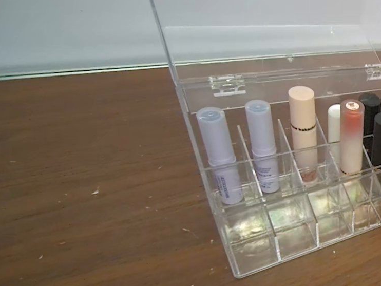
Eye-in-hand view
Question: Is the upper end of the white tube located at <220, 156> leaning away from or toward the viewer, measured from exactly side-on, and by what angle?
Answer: toward by 38 degrees

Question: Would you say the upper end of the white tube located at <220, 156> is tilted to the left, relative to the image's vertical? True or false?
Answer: true

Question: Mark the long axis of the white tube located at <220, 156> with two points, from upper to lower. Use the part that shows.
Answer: <207, 106> and <233, 204>

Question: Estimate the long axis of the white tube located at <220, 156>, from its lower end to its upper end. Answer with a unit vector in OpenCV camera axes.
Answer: (-0.20, -0.79, -0.58)

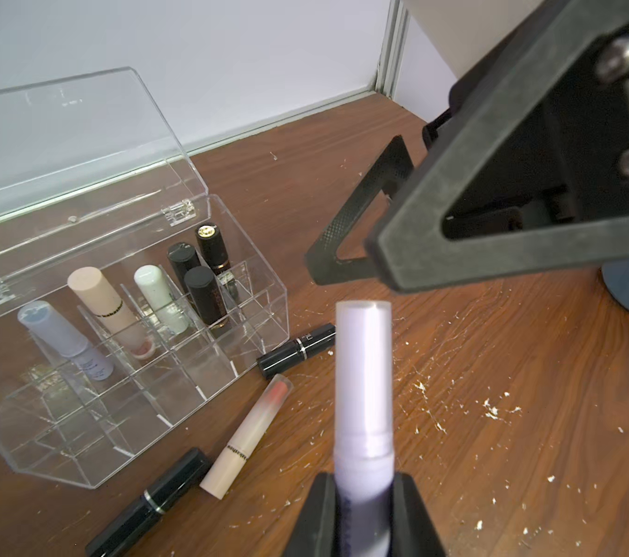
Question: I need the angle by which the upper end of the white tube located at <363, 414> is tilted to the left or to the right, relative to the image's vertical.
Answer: 0 degrees

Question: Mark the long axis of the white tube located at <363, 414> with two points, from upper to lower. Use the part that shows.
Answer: <362, 300> and <364, 556>

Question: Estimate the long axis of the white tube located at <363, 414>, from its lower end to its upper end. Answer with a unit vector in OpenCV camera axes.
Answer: (0.02, -0.97, 0.22)

